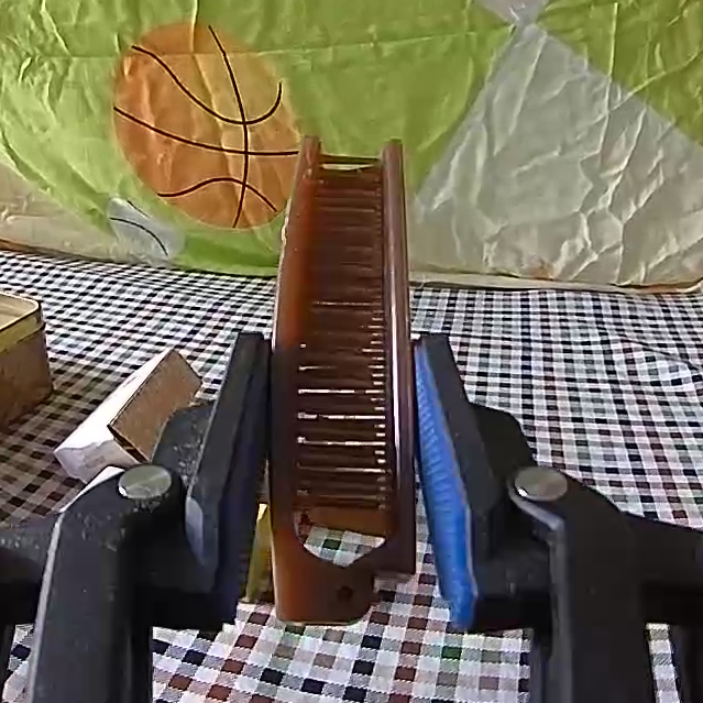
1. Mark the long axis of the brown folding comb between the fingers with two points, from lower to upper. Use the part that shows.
(335,624) and (353,139)
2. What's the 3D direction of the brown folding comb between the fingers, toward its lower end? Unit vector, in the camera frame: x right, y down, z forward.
[-0.03, 0.92, -0.39]
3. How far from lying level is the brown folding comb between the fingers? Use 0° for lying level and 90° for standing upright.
41°
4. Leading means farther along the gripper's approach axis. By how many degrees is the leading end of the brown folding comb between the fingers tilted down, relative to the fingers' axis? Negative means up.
-38
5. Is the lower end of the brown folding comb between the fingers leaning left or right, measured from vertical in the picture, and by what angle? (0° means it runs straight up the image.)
left by 2°
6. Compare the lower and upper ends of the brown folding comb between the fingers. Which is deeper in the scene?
upper
